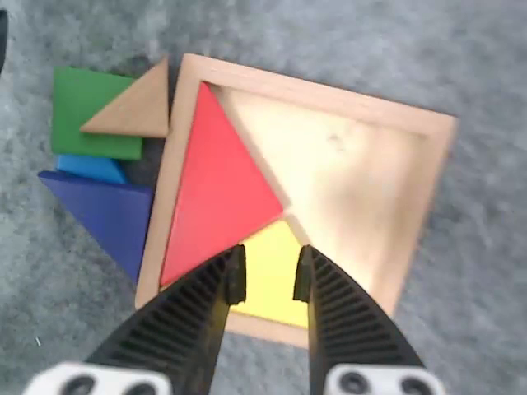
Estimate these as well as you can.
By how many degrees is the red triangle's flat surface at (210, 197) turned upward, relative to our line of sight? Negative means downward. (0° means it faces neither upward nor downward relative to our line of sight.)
-9

